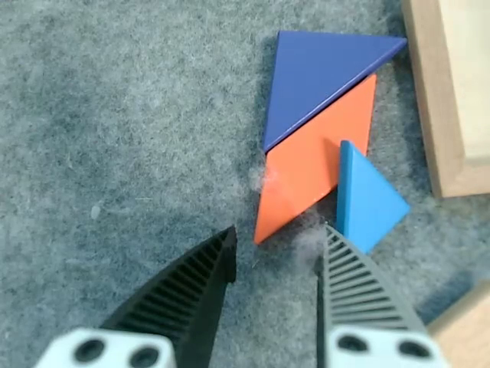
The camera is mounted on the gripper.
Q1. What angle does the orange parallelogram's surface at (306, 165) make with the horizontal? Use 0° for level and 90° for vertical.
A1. 2°

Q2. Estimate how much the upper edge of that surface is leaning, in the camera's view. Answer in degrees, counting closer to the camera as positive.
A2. -7

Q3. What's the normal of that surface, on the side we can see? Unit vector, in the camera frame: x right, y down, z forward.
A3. [-0.15, -0.07, -0.99]

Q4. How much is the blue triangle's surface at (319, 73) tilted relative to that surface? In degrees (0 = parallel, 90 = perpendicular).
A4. 3°

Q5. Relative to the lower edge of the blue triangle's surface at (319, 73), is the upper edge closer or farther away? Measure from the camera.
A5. farther away

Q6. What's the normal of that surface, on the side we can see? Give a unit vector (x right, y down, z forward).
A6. [-0.19, -0.10, -0.98]

